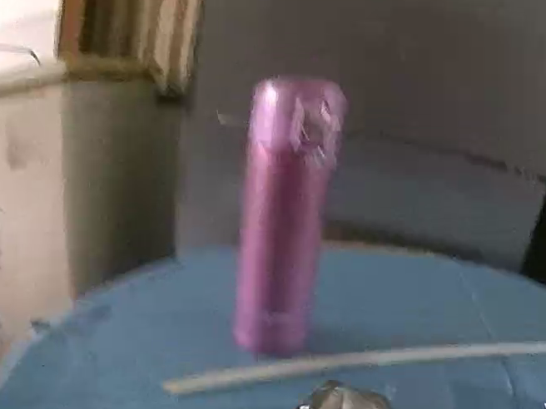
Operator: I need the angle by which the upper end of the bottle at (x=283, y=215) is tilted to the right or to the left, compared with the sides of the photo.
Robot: right by 7 degrees
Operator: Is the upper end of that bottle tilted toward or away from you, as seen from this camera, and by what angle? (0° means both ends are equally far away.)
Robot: toward by 17 degrees
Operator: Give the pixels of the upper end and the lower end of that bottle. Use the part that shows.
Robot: (x=304, y=77) and (x=268, y=357)
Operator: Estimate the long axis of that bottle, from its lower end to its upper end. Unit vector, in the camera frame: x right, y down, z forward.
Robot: (0.09, -0.96, -0.25)
